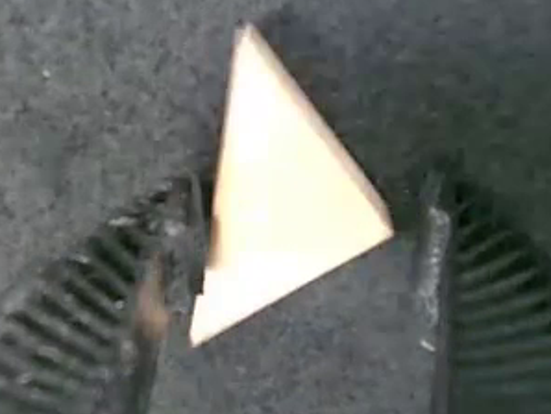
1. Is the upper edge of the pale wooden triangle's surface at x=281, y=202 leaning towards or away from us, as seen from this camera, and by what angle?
towards by 30 degrees
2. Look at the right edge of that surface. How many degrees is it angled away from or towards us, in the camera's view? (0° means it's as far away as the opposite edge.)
towards by 3 degrees
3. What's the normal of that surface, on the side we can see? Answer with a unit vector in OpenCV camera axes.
x=-0.06, y=0.51, z=-0.86
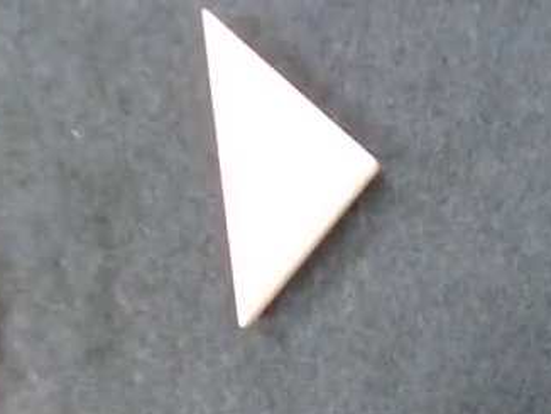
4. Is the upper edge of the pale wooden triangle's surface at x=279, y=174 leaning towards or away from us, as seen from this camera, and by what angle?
away by 6 degrees
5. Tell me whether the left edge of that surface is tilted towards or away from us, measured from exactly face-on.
away
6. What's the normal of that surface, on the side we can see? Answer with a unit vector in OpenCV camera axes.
x=-0.21, y=-0.06, z=-0.98
